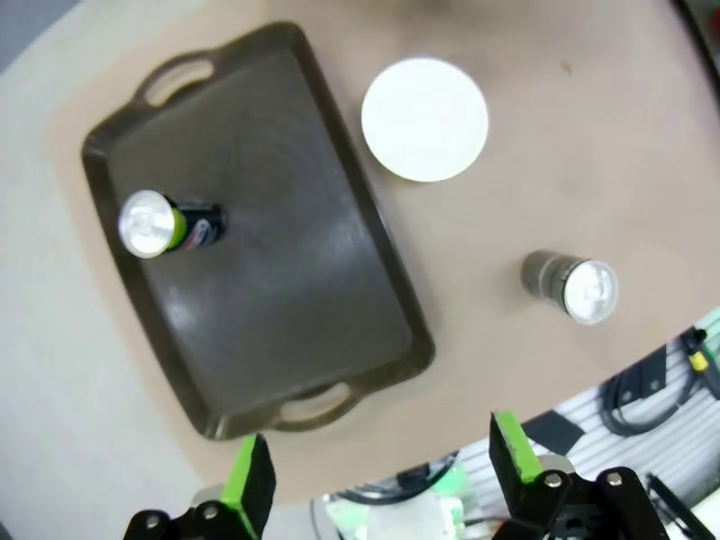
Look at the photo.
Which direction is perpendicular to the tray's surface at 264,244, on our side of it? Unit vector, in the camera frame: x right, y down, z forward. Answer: (-0.03, 0.14, -0.99)
